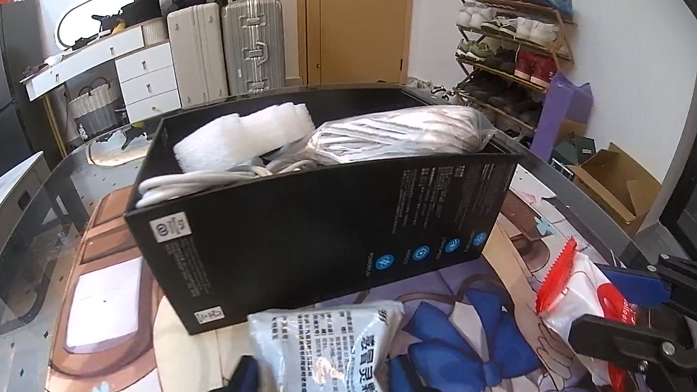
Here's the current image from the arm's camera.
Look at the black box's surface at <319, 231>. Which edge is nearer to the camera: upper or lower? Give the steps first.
Normal (right, down, forward): (0.38, 0.51, -0.77)
Result: upper
